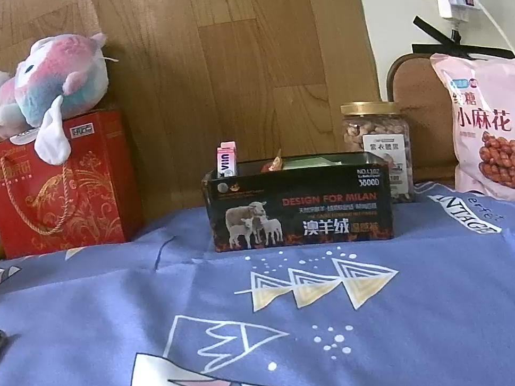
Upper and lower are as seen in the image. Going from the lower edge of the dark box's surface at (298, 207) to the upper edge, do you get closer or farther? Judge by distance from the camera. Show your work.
Normal (right, down, forward): (-0.07, 0.20, -0.98)
Result: closer
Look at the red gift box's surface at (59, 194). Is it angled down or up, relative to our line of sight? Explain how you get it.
Normal (right, down, forward): (0.04, 0.18, -0.98)
Result: down
